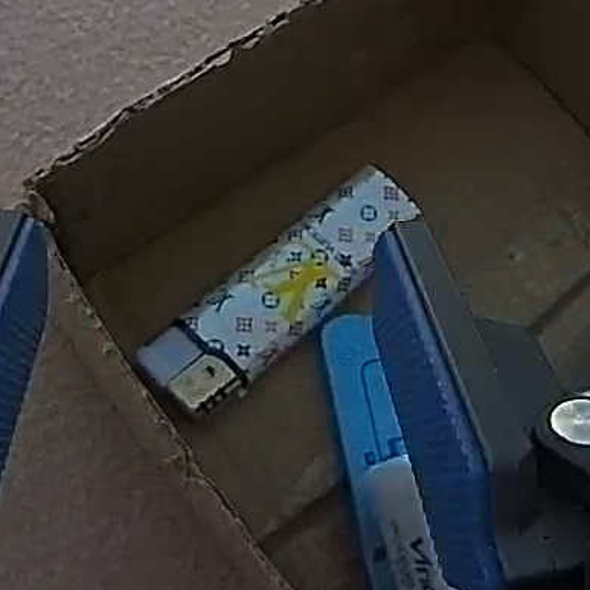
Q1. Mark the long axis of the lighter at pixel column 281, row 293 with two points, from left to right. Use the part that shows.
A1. column 161, row 399 and column 397, row 183

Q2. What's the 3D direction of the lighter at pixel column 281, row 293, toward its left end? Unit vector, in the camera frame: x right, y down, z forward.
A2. x=-0.69, y=0.65, z=-0.34

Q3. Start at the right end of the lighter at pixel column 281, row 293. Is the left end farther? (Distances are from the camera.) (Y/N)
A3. N

